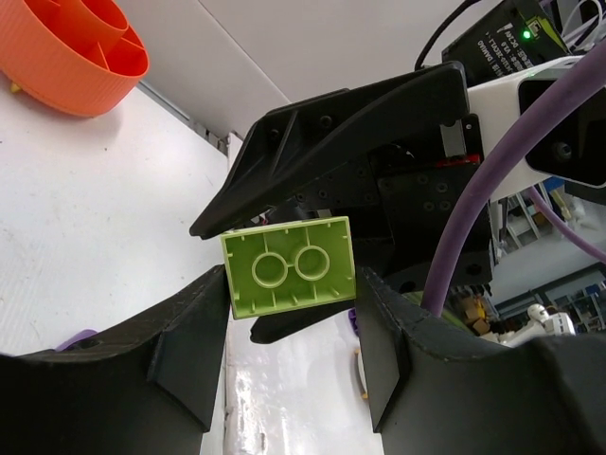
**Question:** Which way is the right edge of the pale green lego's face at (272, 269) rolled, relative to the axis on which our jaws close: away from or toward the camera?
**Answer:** Away.

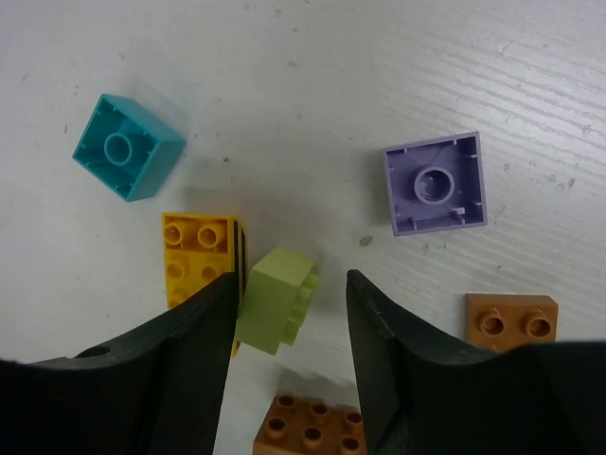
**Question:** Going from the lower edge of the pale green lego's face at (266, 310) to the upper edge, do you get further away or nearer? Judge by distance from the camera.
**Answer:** Nearer.

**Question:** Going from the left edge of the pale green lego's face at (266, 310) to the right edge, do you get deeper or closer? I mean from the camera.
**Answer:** Closer.

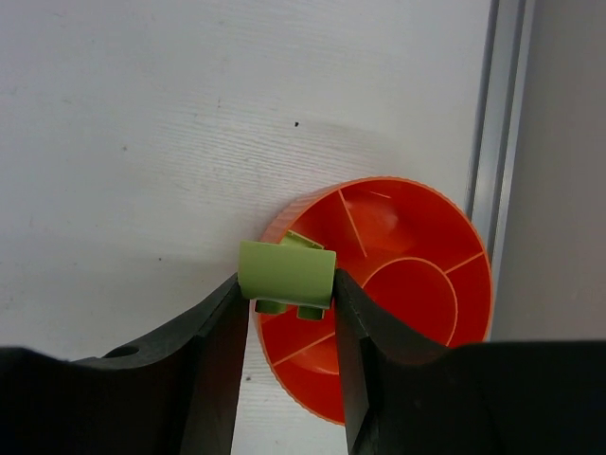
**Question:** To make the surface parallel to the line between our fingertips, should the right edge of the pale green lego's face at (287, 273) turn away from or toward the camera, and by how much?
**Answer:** Turn it away from the camera by 1°.

